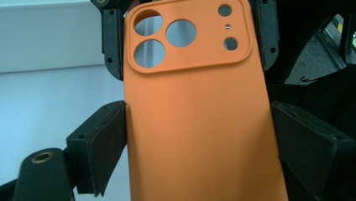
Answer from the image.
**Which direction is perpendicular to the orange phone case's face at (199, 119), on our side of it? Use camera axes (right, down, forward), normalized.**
[-0.04, -0.20, -0.98]

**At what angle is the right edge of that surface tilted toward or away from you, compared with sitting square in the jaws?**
Toward me by 3°.

